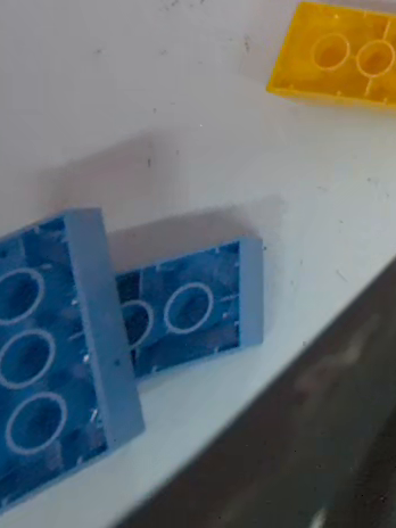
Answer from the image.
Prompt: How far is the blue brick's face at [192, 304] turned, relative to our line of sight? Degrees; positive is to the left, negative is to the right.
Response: 20

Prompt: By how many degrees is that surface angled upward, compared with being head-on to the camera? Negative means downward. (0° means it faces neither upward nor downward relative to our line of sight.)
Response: -4

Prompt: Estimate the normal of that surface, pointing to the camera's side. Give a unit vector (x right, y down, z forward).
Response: x=-0.34, y=0.03, z=-0.94

